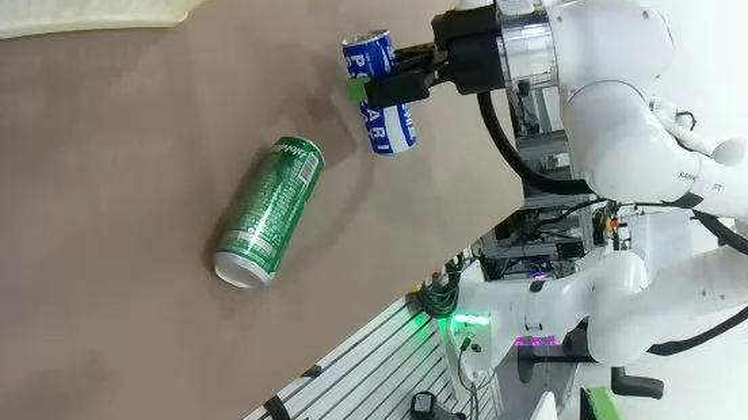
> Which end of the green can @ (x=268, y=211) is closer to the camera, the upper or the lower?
Lower
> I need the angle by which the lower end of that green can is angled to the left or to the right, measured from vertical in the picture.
26 degrees left
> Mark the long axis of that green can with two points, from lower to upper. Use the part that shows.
(x=233, y=286) and (x=305, y=138)
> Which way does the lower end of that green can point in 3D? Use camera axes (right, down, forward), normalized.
(-0.30, 0.80, -0.52)
